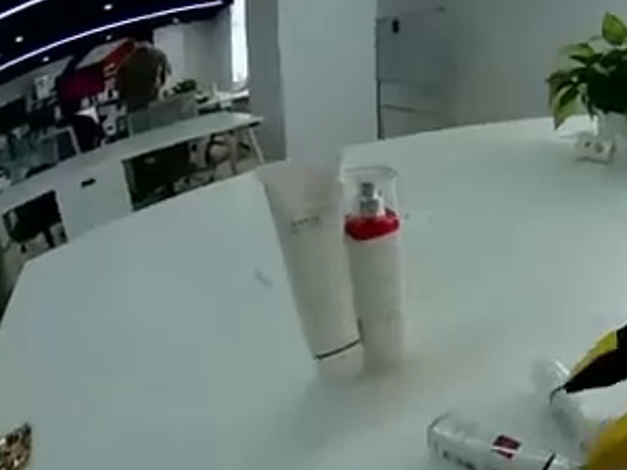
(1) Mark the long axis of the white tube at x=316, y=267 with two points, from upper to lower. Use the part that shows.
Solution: x=296, y=157 and x=342, y=375
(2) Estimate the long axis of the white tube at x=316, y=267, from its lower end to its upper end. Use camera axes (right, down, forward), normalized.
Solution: [-0.19, -0.92, -0.34]
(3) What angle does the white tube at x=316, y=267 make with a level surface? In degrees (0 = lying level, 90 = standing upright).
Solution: 86°
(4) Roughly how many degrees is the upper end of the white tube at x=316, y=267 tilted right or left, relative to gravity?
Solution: 4° left
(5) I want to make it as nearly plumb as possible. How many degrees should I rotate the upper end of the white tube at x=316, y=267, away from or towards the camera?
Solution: turn it 1° towards the camera
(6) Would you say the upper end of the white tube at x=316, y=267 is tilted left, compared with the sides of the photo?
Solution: yes
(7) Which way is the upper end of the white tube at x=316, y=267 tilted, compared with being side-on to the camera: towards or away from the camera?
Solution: towards the camera
